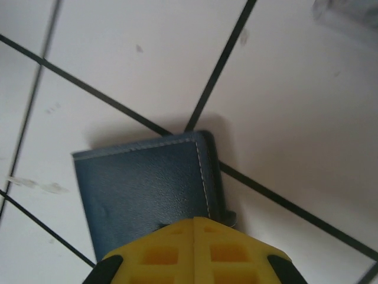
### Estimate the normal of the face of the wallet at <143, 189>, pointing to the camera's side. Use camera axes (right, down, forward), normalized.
(-0.29, 0.11, -0.95)

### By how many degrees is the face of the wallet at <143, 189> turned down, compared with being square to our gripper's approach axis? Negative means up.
-19

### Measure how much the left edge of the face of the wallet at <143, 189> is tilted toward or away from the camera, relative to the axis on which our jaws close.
away from the camera by 16°

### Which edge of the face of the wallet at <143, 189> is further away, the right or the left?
the left edge

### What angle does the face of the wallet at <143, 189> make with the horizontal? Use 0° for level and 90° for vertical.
1°

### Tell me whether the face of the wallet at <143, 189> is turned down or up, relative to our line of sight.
down

